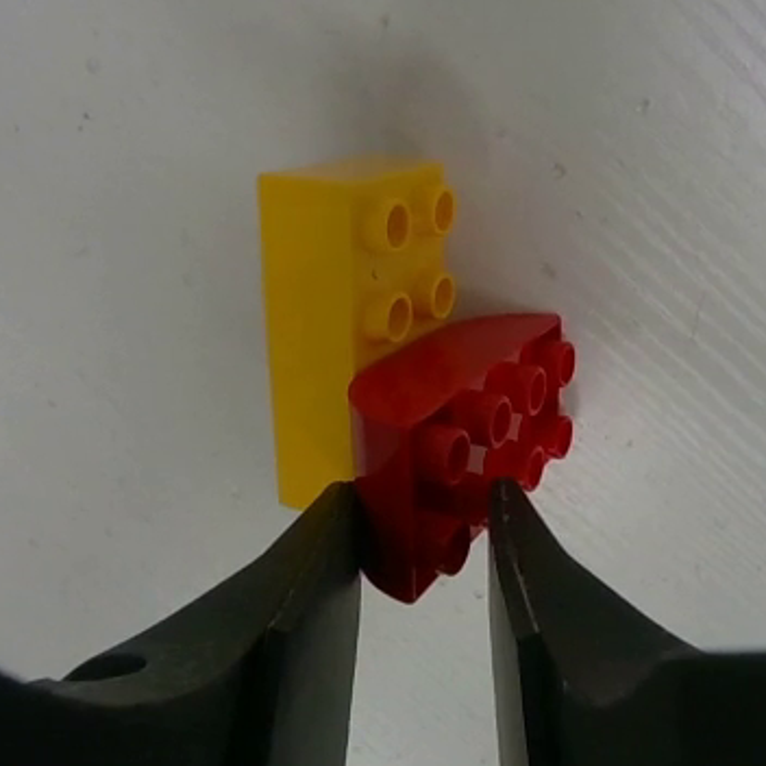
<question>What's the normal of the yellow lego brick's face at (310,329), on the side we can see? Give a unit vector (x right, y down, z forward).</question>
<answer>x=-0.45, y=0.34, z=-0.82</answer>
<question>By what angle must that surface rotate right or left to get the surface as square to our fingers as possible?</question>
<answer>Turn it right by 25 degrees</answer>
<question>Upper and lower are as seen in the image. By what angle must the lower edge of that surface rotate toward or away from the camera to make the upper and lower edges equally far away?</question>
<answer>Turn it toward the camera by 20 degrees</answer>
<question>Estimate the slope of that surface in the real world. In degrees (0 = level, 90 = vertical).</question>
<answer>11 degrees</answer>
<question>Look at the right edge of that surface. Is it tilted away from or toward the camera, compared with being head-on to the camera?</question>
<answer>Toward the camera</answer>
